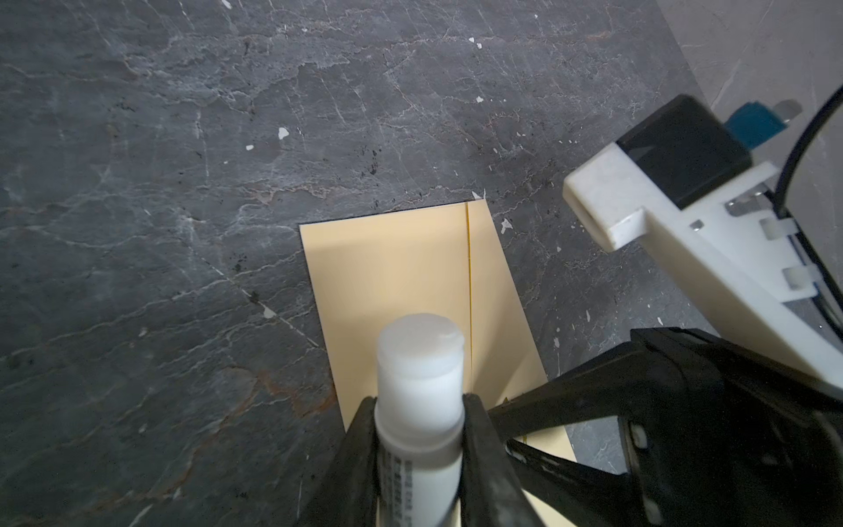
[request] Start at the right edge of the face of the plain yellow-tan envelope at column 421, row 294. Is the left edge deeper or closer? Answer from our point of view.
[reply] closer
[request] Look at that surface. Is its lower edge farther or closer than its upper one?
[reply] closer
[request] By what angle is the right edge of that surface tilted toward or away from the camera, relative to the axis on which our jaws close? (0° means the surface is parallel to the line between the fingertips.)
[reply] 25 deg away
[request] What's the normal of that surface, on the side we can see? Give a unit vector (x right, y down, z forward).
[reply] (0.43, -0.27, -0.86)
